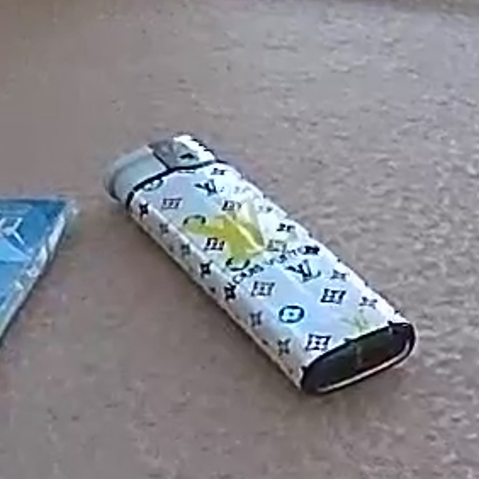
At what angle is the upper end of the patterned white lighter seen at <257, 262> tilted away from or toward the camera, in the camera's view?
away from the camera by 47 deg

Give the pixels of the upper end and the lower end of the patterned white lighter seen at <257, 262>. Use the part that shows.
<134, 143> and <377, 387>

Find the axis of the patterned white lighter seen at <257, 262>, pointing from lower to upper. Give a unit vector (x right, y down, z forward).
[-0.47, -0.49, 0.73]

